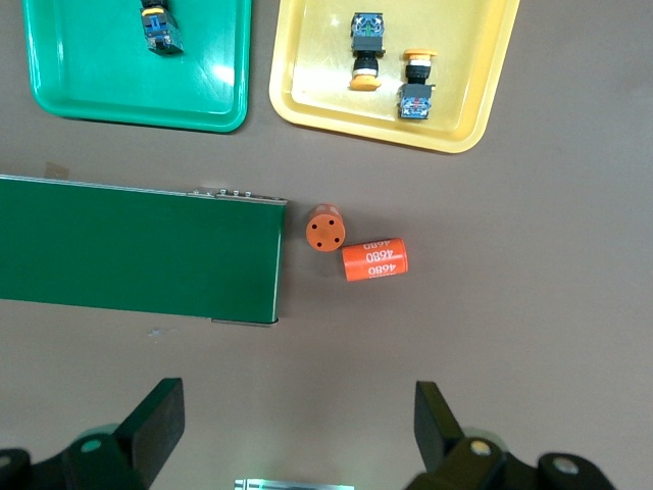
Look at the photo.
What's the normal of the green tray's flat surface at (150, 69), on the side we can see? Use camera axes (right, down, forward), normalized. [0.01, 0.26, -0.97]
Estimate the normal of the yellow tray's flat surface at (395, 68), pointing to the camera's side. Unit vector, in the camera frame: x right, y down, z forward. [0.01, 0.26, -0.97]
